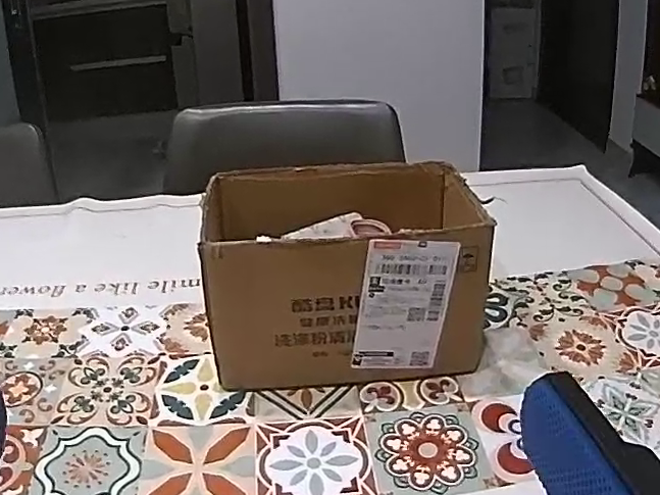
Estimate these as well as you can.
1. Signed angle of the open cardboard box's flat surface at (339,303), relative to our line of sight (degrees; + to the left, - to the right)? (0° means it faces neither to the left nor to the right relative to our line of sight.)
-7
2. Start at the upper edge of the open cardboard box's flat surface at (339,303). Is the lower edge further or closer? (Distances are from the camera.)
further
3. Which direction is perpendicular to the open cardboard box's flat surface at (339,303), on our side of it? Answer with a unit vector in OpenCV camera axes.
[0.09, 0.49, -0.87]
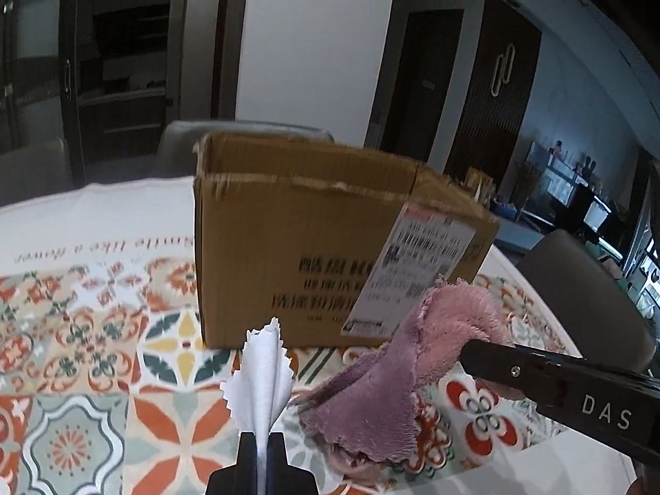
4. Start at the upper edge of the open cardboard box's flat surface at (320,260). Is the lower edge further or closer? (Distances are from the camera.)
further
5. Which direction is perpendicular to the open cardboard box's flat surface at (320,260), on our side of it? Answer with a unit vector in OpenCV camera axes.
[0.25, 0.53, -0.81]
